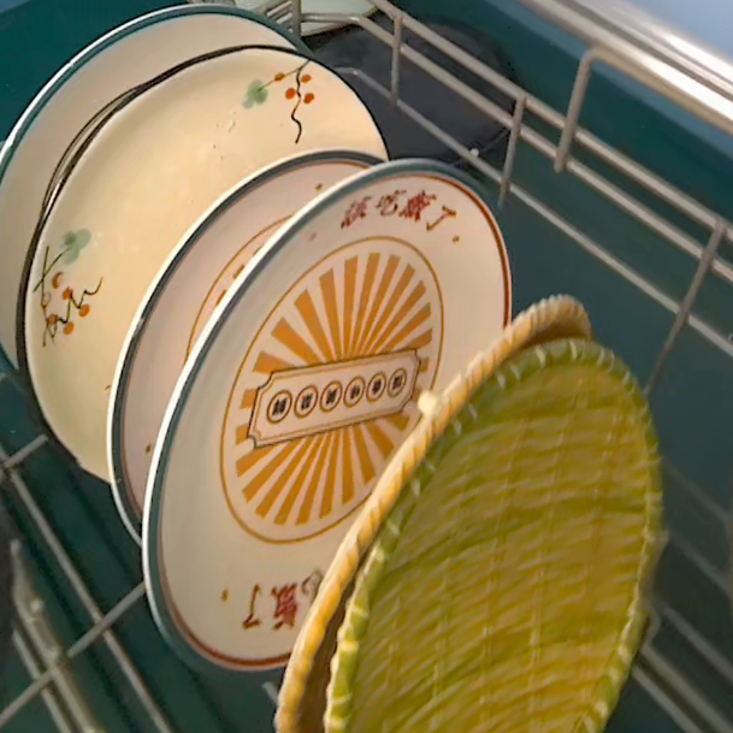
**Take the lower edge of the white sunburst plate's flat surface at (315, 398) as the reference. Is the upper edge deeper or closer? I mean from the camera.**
Closer.

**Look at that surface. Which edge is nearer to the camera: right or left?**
The left edge.

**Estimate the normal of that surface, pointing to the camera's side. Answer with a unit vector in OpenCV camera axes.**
x=0.69, y=0.40, z=-0.60

